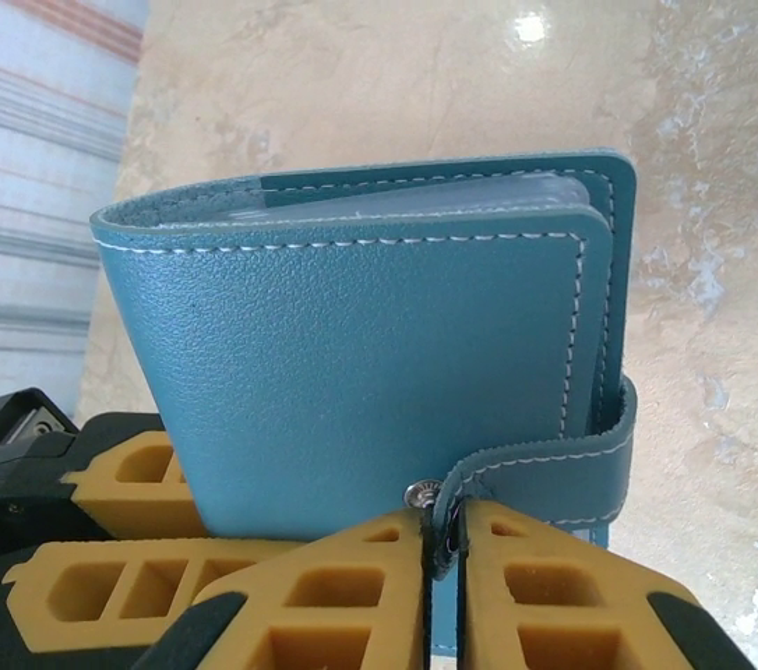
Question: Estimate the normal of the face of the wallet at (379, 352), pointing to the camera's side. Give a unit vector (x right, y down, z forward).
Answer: (-0.14, 0.56, -0.82)

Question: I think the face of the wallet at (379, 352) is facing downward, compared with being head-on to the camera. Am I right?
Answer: Yes.

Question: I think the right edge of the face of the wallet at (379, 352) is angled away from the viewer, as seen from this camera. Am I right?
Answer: No.

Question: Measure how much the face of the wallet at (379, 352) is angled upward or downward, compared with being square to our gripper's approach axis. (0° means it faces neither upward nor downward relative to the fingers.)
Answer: 7 degrees down.

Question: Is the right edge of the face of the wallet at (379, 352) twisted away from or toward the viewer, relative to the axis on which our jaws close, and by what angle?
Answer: 2 degrees toward.

